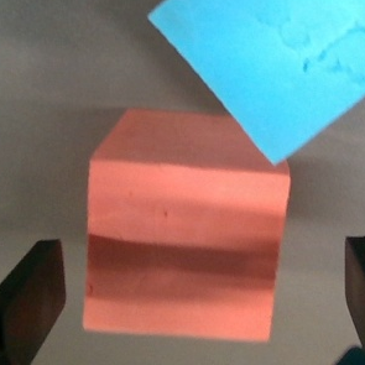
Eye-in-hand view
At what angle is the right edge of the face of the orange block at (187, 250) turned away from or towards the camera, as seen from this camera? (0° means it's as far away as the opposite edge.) 6 degrees towards
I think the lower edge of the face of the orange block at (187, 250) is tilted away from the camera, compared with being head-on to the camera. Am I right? Yes
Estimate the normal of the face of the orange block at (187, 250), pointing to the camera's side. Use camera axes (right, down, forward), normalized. [-0.10, 0.39, -0.92]
